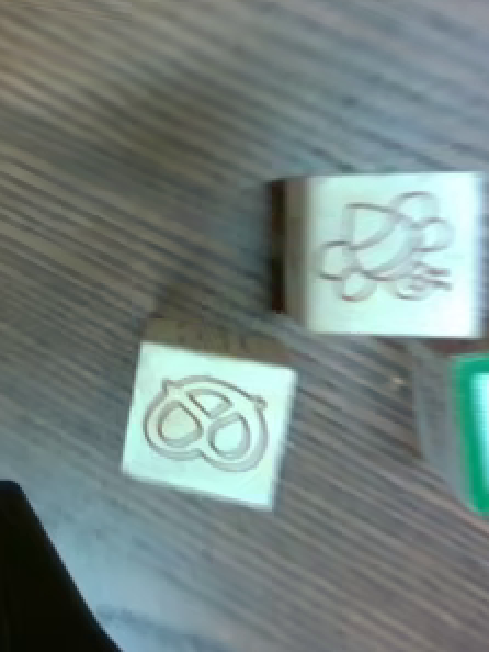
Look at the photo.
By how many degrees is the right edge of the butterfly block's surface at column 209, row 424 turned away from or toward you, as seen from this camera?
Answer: 0 degrees
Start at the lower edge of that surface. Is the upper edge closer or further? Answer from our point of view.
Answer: Closer
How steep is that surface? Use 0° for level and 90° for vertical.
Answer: 1 degree
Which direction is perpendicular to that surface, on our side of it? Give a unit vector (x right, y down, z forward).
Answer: (0.06, 0.14, -0.99)
